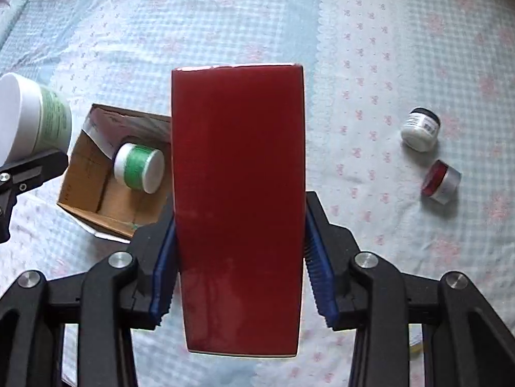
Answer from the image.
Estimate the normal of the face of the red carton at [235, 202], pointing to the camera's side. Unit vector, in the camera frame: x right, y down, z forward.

x=-0.10, y=0.15, z=-0.98

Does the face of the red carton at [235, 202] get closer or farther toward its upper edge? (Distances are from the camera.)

closer

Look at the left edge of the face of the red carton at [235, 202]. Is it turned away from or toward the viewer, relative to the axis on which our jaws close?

away

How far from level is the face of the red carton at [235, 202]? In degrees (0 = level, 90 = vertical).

21 degrees

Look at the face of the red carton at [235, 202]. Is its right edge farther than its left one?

no

